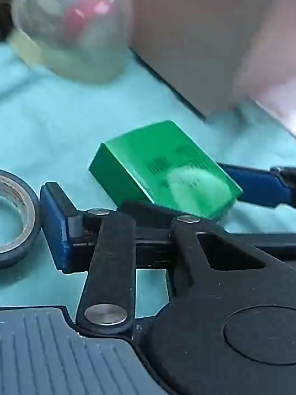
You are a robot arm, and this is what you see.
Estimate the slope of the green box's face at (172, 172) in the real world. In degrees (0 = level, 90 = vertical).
5°
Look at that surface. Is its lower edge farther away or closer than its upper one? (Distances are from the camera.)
closer
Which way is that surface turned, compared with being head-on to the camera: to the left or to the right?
to the right
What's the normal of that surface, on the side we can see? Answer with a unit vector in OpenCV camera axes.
[0.38, -0.58, -0.72]
